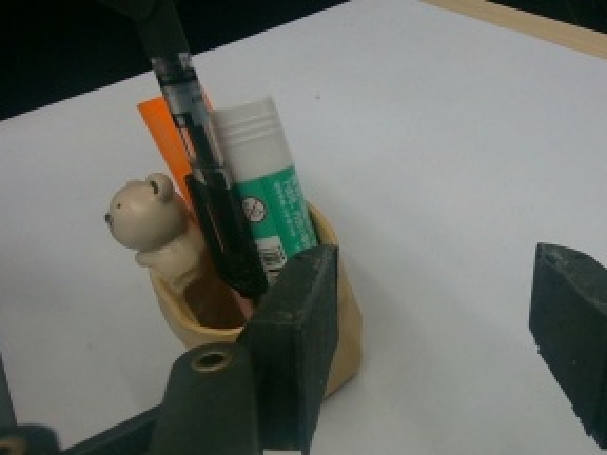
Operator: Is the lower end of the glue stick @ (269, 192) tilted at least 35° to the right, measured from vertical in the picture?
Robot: No.
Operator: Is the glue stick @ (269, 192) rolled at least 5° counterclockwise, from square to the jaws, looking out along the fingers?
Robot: Yes.
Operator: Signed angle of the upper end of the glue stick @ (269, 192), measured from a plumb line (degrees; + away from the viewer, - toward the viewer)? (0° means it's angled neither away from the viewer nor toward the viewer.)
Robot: 30
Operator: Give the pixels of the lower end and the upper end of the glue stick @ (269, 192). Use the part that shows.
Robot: (296, 275) and (241, 103)
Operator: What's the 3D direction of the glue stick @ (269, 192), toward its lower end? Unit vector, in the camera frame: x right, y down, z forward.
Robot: (0.28, 0.94, 0.19)
